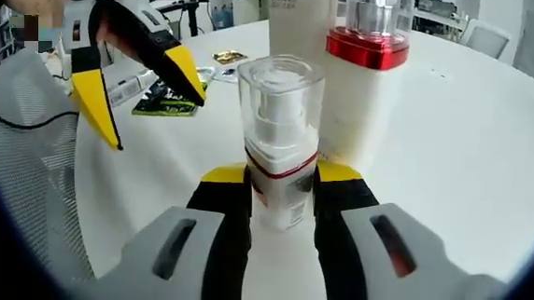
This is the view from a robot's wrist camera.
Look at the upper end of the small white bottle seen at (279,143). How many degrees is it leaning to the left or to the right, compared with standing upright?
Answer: Left by 2°.
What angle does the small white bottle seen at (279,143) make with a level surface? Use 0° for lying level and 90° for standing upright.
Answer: 85°.
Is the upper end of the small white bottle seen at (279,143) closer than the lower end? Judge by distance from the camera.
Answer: Yes.
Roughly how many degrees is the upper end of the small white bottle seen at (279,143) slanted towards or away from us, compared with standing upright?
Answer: Away by 5°.
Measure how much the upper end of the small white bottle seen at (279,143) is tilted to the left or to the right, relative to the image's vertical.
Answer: Left by 4°.
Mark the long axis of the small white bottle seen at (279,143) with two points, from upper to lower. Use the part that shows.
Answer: (274,55) and (285,230)
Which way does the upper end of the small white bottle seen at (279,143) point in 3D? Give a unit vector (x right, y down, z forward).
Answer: (-0.08, -0.74, -0.67)
